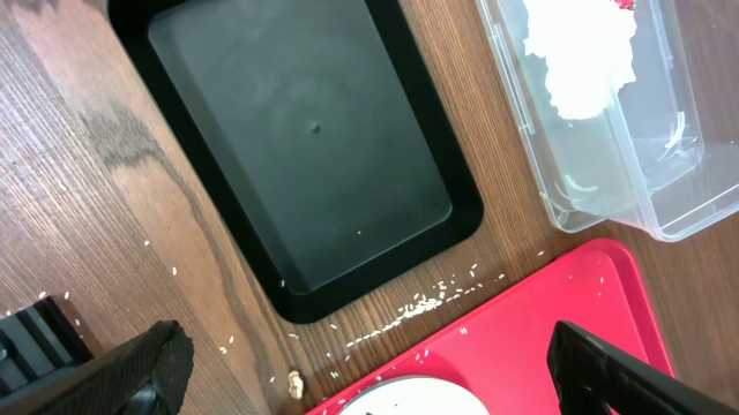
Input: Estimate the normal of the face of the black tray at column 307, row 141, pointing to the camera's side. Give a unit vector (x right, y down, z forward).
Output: [0.20, 0.12, -0.97]
